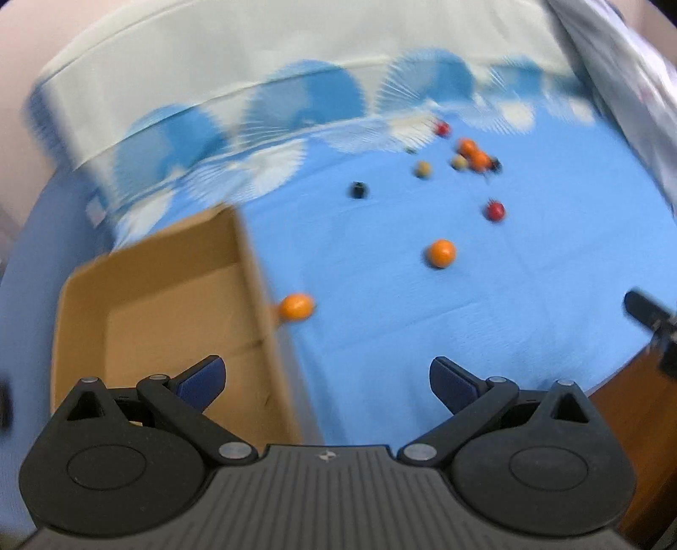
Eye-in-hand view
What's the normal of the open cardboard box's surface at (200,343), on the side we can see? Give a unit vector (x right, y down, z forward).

(-0.09, -0.57, -0.82)

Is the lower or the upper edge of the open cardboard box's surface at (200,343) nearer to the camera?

The lower edge

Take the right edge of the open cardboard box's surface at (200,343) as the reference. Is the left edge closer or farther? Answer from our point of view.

Farther

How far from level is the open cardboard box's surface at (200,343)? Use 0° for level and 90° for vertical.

2°

